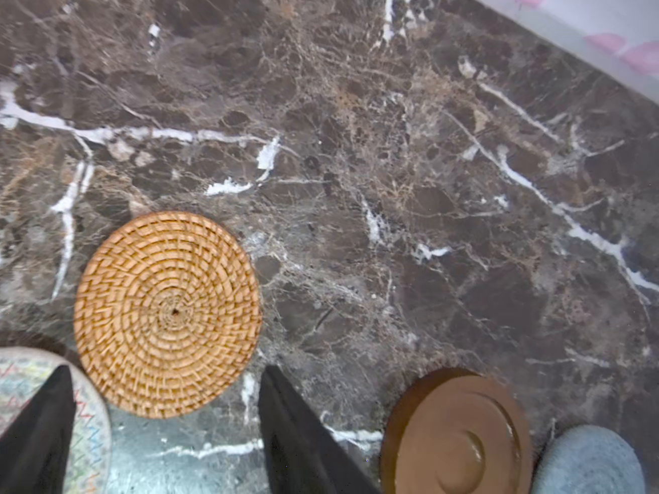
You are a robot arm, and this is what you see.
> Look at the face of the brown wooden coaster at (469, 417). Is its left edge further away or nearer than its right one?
Nearer.
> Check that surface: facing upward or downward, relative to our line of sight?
Downward.
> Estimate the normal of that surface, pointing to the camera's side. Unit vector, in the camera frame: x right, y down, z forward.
[0.57, 0.17, -0.81]
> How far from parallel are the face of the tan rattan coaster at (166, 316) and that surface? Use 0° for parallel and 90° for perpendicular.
5 degrees.
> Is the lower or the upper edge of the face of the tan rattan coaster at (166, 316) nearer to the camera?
The upper edge.
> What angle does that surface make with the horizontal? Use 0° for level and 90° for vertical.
1 degree.
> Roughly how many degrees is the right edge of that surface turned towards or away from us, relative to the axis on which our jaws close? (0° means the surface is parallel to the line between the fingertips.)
11 degrees away from us.
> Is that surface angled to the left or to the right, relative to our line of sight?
To the right.
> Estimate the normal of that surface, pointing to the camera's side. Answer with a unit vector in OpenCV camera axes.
[0.60, 0.08, -0.80]
